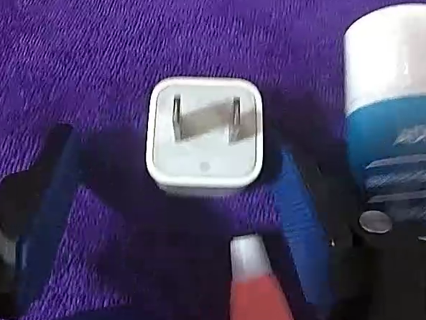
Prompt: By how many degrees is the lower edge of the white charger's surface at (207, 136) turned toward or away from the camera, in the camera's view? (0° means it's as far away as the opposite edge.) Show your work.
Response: Normal (right, down, forward): x=0.01, y=-0.13, z=-0.99
Result: 10 degrees toward

